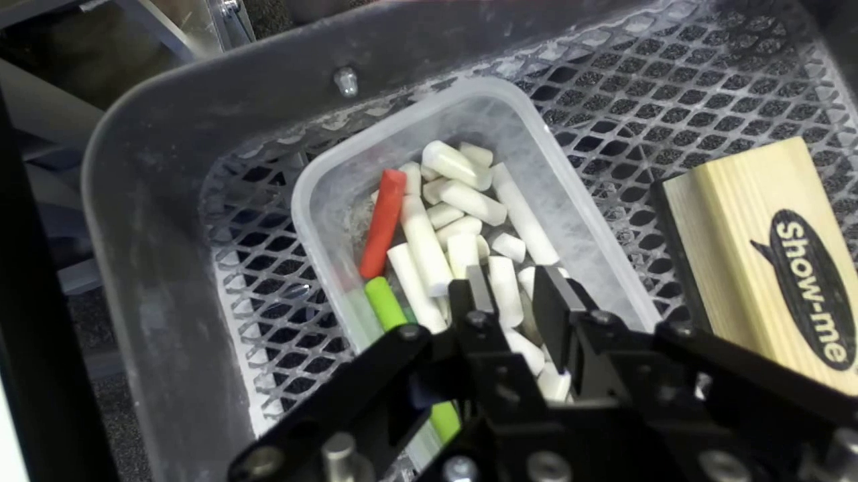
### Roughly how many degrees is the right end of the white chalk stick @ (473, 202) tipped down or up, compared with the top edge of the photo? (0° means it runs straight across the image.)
28° down.

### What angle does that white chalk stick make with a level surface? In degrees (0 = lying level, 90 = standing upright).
10°.

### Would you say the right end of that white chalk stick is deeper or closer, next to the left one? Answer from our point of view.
Deeper.

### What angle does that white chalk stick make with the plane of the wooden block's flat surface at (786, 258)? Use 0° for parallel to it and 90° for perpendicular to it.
13°.

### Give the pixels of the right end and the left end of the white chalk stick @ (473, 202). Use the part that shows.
(505, 219) and (441, 186)

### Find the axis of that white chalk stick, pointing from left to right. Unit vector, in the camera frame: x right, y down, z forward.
[0.88, 0.45, 0.14]

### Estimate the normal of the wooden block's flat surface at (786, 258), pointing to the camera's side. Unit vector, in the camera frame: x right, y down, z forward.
[-0.04, -0.10, -0.99]

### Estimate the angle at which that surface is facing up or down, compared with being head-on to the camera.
5° up.

